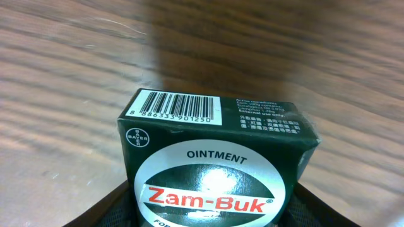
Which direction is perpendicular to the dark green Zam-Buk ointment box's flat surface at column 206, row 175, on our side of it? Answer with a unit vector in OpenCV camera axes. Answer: [-0.04, 0.45, -0.89]
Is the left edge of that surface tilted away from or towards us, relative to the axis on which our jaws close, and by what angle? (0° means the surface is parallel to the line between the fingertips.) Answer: 2 degrees away
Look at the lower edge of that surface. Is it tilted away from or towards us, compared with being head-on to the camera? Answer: Away
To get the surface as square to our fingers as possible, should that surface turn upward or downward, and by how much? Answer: Turn it 1 degree up
